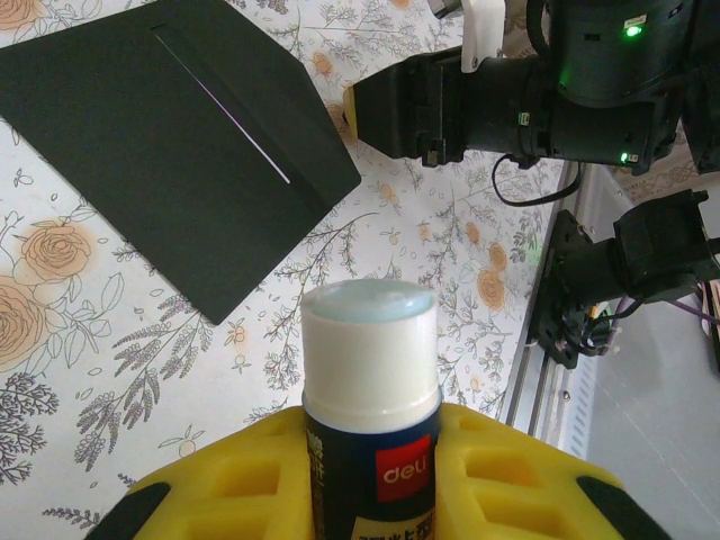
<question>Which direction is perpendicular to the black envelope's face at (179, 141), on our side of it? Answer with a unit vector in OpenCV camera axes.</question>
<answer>(0.58, -0.29, -0.76)</answer>
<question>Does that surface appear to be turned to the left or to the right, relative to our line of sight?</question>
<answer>to the right</answer>
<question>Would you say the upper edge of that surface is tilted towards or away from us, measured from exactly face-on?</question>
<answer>away from us</answer>
